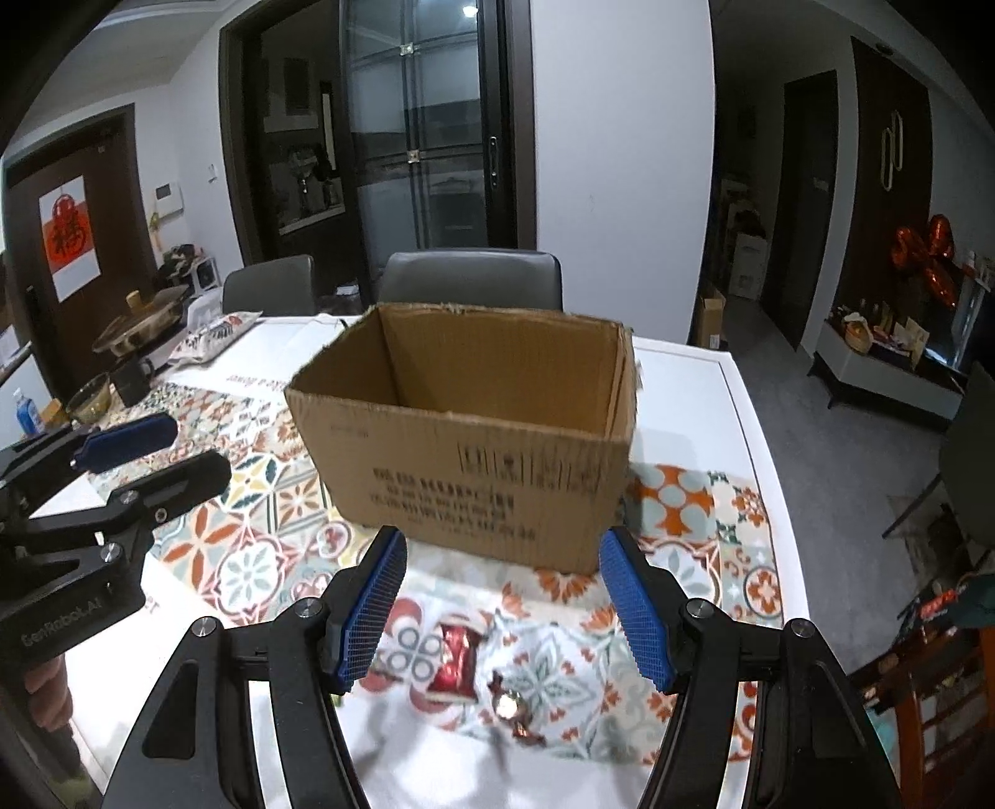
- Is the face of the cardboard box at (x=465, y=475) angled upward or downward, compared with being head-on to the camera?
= Down.
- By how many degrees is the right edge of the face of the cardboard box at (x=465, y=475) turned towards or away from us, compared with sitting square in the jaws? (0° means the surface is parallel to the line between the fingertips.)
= Towards by 15 deg.
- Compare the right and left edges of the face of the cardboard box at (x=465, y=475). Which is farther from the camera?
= Left.
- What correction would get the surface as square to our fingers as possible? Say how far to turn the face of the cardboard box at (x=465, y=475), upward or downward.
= Turn it up by 28 deg.
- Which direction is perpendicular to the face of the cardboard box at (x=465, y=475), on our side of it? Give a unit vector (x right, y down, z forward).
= x=-0.27, y=0.61, z=-0.75
